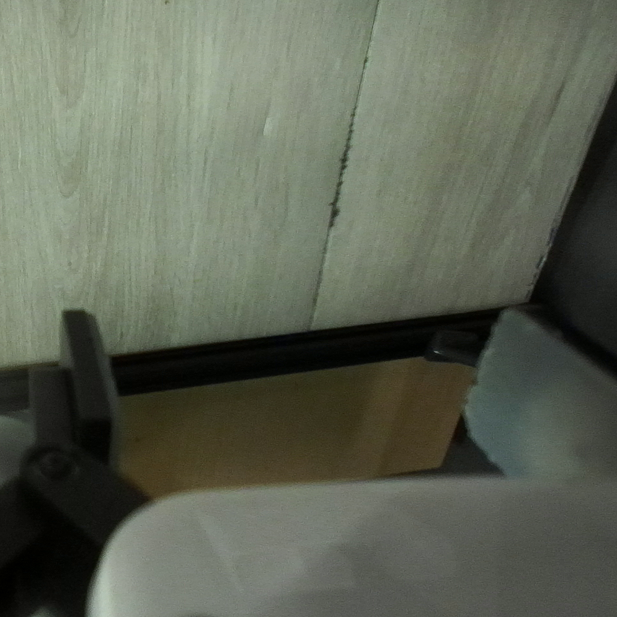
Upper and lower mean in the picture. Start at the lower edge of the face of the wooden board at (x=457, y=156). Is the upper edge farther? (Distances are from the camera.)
No
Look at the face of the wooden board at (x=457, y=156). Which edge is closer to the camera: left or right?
The left edge
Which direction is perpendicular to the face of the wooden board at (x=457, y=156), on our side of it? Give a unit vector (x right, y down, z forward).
[0.45, 0.51, -0.73]
